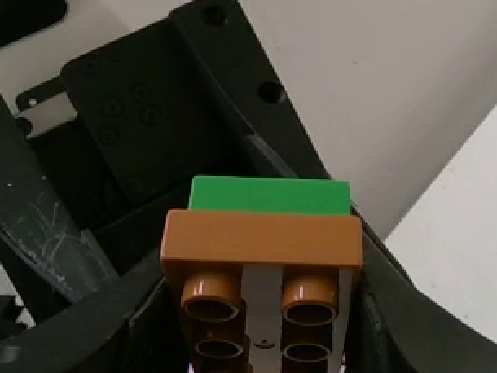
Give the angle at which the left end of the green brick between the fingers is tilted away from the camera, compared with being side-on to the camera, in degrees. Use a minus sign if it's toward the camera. 1
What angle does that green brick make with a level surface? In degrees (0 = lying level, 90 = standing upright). 54 deg
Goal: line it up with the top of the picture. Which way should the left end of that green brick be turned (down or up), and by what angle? Turn it 3 deg down
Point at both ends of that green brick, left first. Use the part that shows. (x=190, y=191) and (x=349, y=199)
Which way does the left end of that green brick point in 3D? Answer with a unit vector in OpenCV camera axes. (-1.00, -0.05, 0.06)
